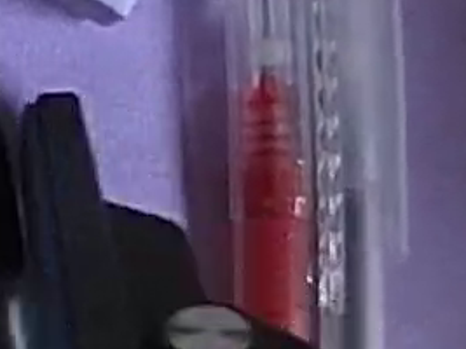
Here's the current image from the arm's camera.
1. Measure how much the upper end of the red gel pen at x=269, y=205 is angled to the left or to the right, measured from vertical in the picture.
left by 3 degrees
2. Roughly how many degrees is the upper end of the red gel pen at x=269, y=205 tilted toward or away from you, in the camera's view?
toward by 3 degrees
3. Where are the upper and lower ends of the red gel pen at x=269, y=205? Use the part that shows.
x=261, y=69 and x=274, y=340
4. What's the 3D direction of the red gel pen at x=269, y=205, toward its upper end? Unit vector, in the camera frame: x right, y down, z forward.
(-0.07, -1.00, -0.02)
